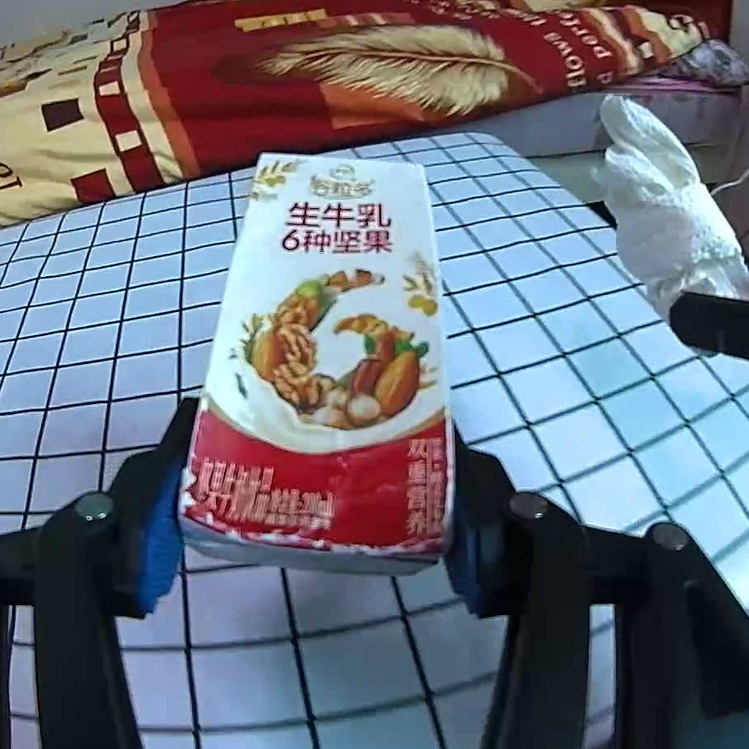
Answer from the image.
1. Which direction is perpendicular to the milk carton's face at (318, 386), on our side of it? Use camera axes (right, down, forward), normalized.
[0.06, -0.48, -0.87]
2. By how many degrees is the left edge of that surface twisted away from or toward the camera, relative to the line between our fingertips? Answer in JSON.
{"direction": "away", "degrees": 4}
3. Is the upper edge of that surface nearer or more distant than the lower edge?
More distant
